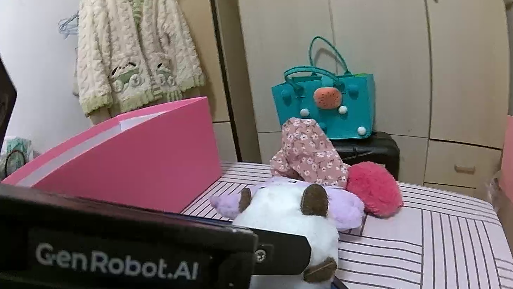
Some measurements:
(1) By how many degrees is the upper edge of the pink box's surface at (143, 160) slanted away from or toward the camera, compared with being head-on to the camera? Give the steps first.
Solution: Normal (right, down, forward): [0.90, 0.00, -0.44]
Result: 1° away
